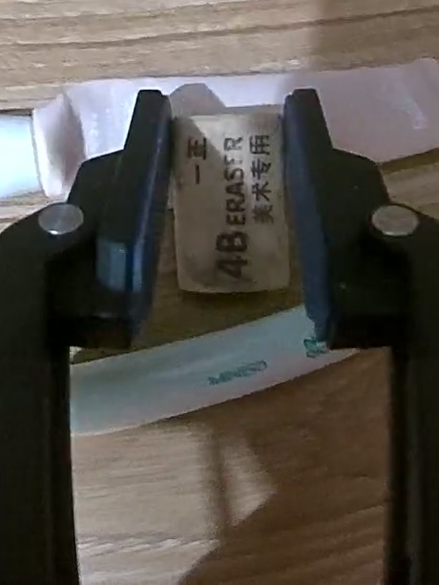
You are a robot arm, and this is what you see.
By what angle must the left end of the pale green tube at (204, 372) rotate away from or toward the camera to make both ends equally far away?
Turn it 6 degrees away from the camera.

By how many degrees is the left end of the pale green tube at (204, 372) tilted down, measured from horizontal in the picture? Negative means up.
15

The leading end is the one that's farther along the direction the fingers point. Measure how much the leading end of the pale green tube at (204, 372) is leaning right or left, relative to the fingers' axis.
71 degrees right.

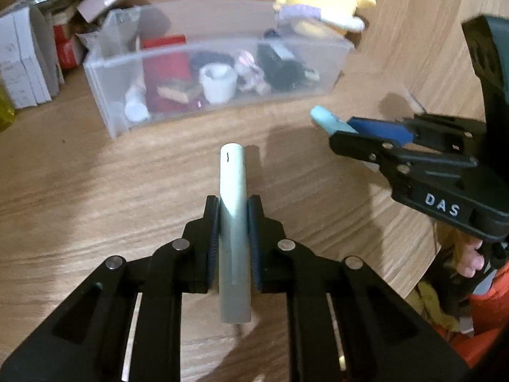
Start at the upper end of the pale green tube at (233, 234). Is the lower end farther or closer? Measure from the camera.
Closer.

